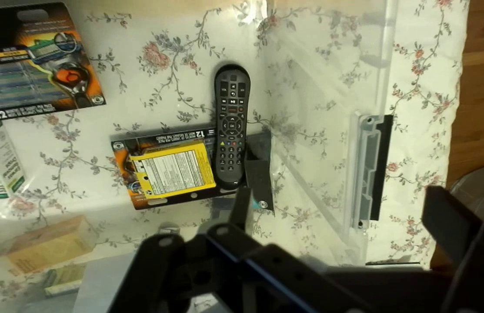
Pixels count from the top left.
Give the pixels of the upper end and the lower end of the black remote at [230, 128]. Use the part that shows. [233, 64] and [228, 190]
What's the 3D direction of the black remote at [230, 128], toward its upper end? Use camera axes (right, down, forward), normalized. x=0.06, y=-0.93, z=-0.37
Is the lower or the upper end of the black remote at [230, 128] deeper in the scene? The lower end.
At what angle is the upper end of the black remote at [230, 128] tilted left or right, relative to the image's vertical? Right by 3 degrees.
